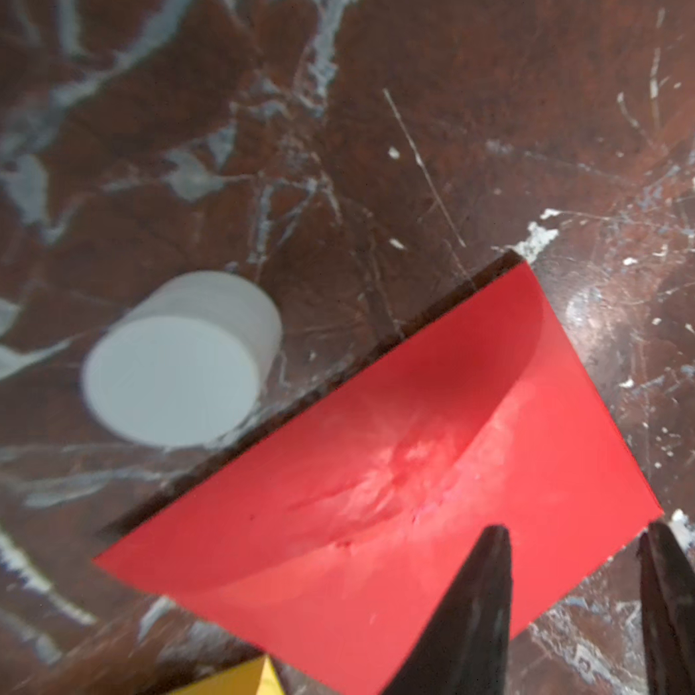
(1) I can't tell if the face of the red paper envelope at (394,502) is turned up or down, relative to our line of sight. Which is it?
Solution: Down
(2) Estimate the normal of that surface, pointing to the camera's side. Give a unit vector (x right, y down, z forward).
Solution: [-0.03, 0.44, -0.90]
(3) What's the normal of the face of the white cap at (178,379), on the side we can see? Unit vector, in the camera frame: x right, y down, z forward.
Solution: [-0.04, 0.44, -0.90]
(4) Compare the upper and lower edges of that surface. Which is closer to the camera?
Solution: Upper
